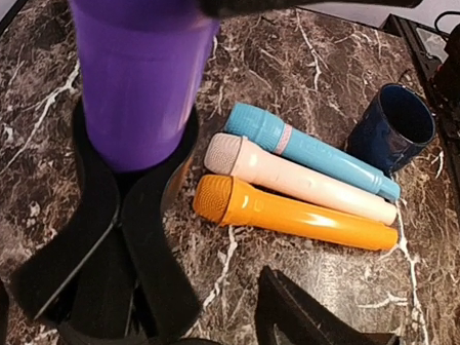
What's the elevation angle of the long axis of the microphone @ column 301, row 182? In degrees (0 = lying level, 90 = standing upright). 5 degrees
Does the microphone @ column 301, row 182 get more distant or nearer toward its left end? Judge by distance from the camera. Nearer
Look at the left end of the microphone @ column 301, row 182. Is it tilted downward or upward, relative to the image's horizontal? Up
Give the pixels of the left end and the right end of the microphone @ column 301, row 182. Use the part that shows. column 208, row 147 and column 395, row 216
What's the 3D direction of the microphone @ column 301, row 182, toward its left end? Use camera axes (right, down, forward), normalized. (-0.93, -0.34, -0.16)
